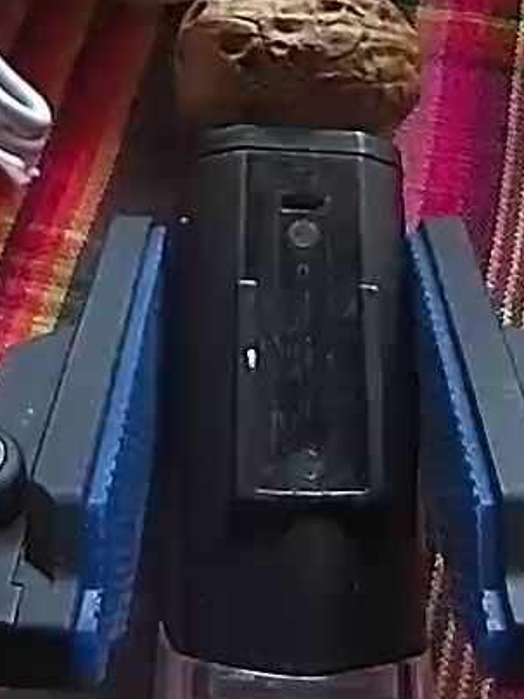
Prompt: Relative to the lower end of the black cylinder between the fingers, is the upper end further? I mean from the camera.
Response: Yes.

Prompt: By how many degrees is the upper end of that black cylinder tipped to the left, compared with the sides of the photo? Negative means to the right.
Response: -1

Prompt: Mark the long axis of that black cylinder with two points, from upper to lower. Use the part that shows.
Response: <297, 128> and <283, 676>

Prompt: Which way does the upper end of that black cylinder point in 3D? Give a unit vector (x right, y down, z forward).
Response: x=0.03, y=-0.96, z=0.27

